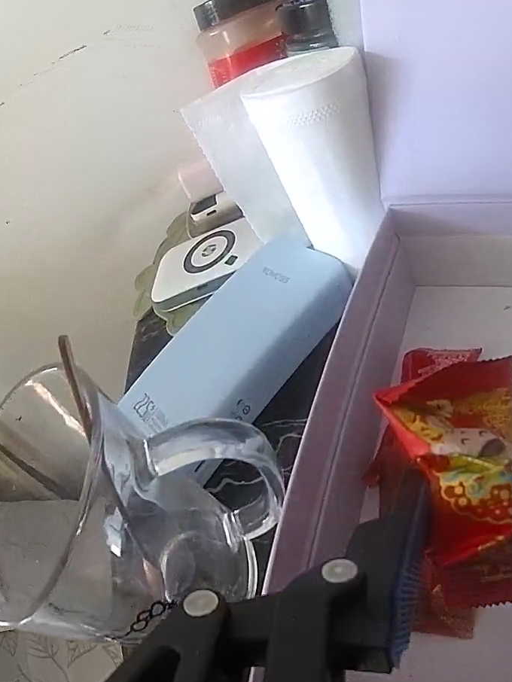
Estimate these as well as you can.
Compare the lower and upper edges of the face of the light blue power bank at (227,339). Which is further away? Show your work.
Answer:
Normal (right, down, forward): (-0.44, -0.59, -0.68)
Result: upper
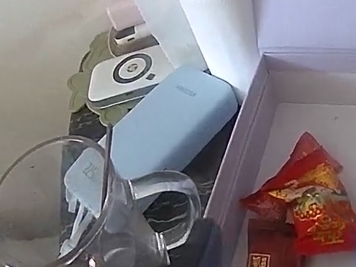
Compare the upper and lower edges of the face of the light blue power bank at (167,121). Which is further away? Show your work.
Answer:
Normal (right, down, forward): (-0.33, -0.62, -0.72)
Result: upper
